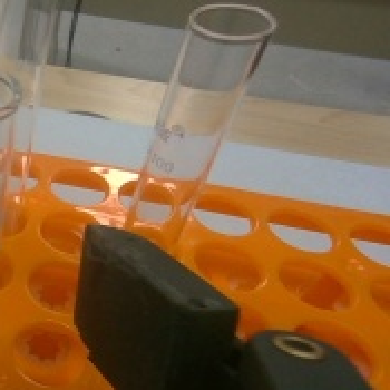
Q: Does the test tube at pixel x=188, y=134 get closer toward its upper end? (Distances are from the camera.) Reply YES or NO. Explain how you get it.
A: Ends: upper x=239, y=4; lower x=145, y=243
Axis, lower to upper (right, down, forward): [0.26, -0.66, -0.70]
Result: YES
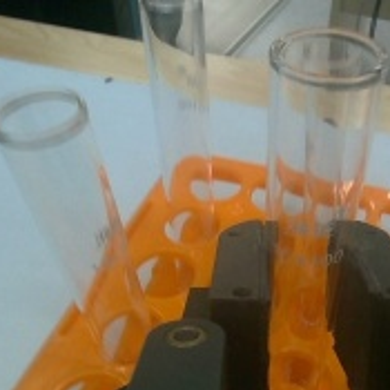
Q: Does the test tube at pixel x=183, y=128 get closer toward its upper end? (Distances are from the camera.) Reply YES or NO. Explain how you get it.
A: Ends: upper x=169, y=0; lower x=194, y=240
Axis, lower to upper (right, down, forward): [-0.06, -0.70, -0.72]
Result: YES
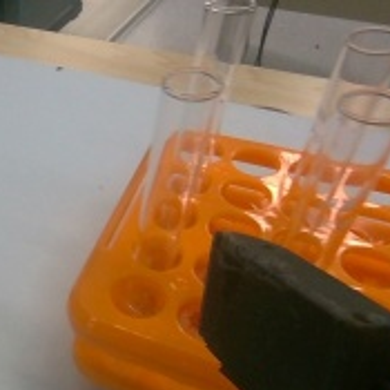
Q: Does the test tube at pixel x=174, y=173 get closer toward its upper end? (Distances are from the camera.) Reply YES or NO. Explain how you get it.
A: Ends: upper x=197, y=69; lower x=153, y=268
Axis, lower to upper (right, down, forward): [0.15, -0.58, -0.80]
Result: YES
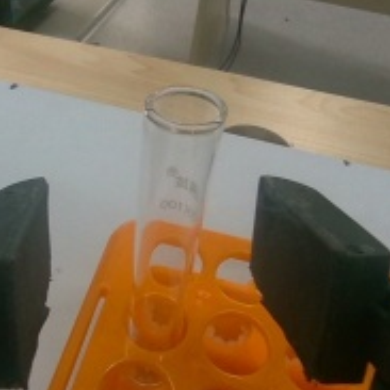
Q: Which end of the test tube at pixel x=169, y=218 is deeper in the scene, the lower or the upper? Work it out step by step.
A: Ends: lower x=150, y=348; upper x=188, y=87
Axis, upper to lower (right, down, forward): [-0.14, 0.72, 0.68]
Result: The lower end
